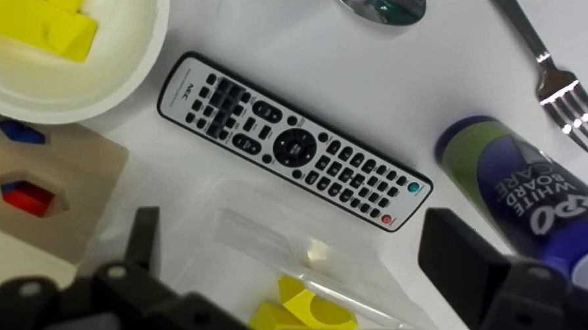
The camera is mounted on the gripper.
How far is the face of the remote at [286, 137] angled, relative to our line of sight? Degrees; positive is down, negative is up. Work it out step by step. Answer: Normal (right, down, forward): (0.13, 0.46, -0.88)
Result: 25
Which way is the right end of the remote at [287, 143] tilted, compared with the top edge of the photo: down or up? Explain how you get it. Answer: Ends: right [416, 215]; left [168, 76]
Result: Down
